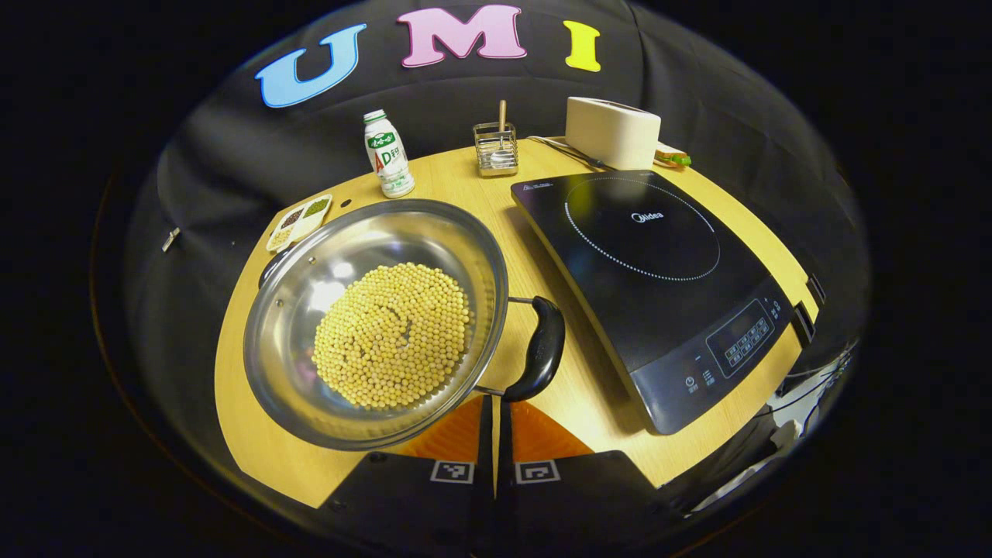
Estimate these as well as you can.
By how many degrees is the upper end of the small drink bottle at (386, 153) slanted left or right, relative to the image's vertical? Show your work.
Ends: upper (373, 111); lower (401, 196)
Result: left by 18 degrees
